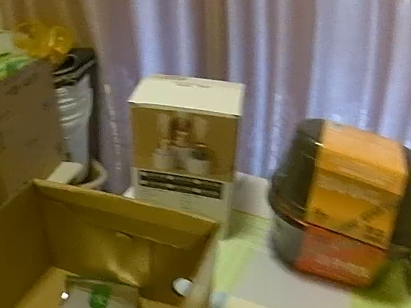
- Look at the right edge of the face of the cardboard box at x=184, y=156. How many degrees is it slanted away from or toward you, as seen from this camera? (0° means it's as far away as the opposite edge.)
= toward me by 12°
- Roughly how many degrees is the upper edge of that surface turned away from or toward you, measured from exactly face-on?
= toward me by 27°
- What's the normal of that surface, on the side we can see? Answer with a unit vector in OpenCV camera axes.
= [-0.15, 0.43, -0.89]
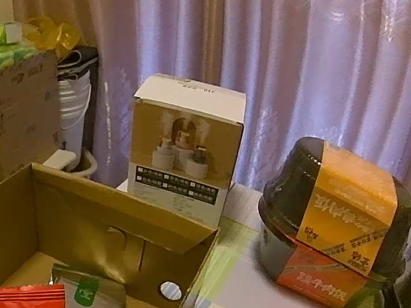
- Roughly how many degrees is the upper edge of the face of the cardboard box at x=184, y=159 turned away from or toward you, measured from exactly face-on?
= toward me by 26°
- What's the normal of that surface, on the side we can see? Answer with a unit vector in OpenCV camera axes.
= [-0.14, 0.41, -0.90]
